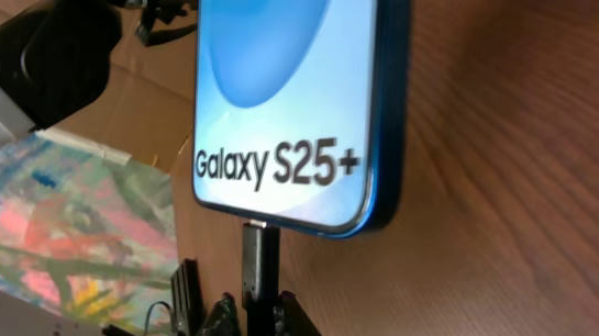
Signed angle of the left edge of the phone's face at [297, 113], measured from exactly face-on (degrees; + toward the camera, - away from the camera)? -43
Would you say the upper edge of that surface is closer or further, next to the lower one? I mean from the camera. further
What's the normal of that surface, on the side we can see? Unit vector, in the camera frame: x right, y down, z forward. (-0.66, -0.10, -0.75)
